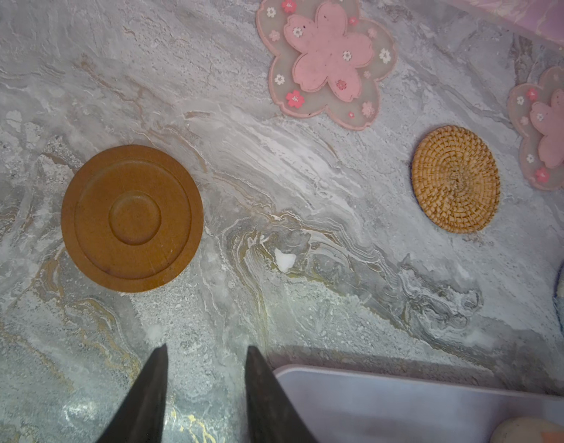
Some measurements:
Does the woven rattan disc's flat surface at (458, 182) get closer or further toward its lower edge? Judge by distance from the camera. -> closer
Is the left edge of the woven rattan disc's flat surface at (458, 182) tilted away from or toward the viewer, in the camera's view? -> toward
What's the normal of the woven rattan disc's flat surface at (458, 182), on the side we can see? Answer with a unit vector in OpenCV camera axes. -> (0.44, -0.09, -0.90)
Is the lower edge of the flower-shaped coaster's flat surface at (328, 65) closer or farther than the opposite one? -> closer
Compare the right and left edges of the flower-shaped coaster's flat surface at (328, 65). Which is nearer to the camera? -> left
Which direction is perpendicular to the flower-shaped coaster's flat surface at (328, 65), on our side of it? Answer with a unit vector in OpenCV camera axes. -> (0.44, -0.09, -0.89)
